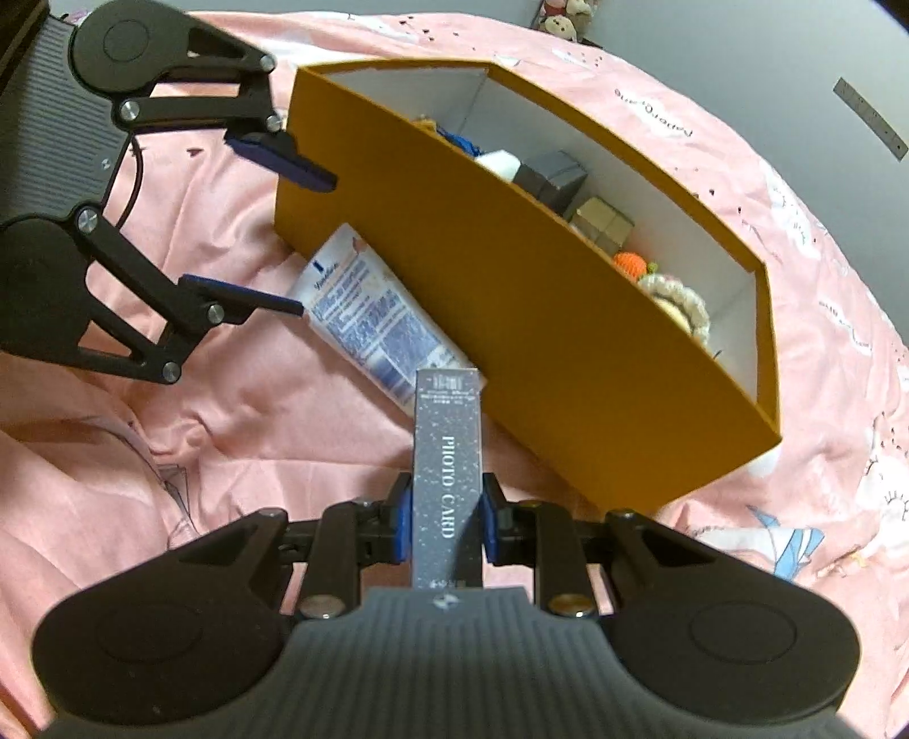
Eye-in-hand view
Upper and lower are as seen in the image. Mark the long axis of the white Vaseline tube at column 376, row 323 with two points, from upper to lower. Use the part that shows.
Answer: column 309, row 254 and column 444, row 393
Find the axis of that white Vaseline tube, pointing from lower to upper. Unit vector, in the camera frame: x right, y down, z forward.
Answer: (-0.69, -0.72, -0.11)
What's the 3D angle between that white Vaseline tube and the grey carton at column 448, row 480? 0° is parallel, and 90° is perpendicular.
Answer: 62°
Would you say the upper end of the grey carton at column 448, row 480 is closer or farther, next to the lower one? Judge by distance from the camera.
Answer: Farther
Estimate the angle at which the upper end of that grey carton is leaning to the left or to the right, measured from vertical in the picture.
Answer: To the right by 1°
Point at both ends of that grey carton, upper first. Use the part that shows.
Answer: column 451, row 368 and column 445, row 592
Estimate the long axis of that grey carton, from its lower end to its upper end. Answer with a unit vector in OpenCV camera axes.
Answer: (0.01, -0.76, 0.65)
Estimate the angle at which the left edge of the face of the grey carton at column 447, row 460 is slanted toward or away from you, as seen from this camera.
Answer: Toward me by 1°
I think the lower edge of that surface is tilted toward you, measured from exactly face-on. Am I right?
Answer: Yes
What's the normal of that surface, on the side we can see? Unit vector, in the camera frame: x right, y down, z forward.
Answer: (0.03, -0.65, -0.76)
